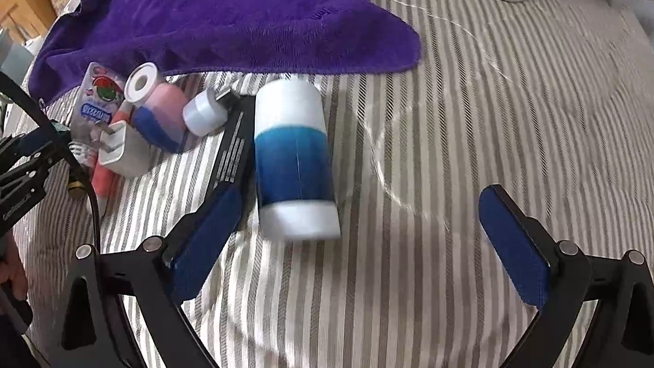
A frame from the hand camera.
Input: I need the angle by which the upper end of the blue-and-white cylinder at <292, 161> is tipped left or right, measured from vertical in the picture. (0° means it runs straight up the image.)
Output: left by 4 degrees
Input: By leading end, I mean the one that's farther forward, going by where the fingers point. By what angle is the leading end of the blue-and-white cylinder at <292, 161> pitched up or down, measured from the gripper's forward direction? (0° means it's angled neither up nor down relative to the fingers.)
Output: up by 46 degrees
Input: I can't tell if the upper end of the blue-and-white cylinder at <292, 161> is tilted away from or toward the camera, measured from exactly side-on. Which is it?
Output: away from the camera
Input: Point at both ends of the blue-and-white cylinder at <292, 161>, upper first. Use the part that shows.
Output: <288, 79> and <299, 242>
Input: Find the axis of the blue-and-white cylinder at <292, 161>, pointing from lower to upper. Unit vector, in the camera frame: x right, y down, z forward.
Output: (-0.11, -0.96, 0.24)
